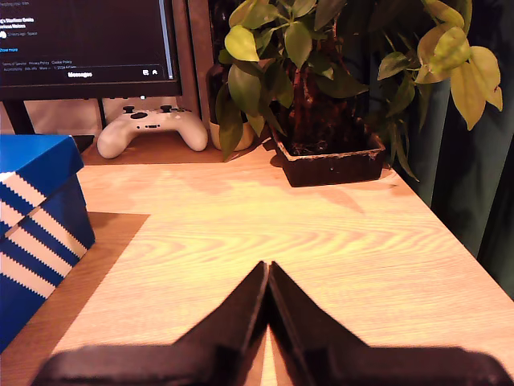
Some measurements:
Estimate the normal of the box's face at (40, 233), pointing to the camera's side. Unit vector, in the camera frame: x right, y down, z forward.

x=0.99, y=0.12, z=-0.10

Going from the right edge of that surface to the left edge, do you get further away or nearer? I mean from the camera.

nearer

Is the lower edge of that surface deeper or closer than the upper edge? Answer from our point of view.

deeper

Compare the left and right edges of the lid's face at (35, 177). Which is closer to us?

the left edge

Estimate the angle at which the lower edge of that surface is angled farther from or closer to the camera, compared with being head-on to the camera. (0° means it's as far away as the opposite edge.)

1 degree farther from the camera

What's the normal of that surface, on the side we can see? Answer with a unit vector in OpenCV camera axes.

x=0.99, y=0.03, z=-0.17

